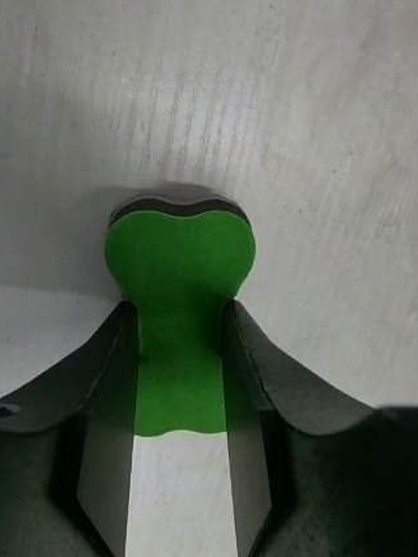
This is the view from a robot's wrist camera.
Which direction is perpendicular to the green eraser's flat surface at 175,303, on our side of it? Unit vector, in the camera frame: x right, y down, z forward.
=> (0.07, 0.40, -0.92)
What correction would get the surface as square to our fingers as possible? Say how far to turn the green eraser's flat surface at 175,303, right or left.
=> Turn it 2° left.
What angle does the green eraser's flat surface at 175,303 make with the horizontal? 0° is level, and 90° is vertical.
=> 16°.
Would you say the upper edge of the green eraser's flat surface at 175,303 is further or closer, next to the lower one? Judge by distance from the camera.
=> Closer.
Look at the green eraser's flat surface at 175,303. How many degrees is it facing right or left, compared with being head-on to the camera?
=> 1° right.
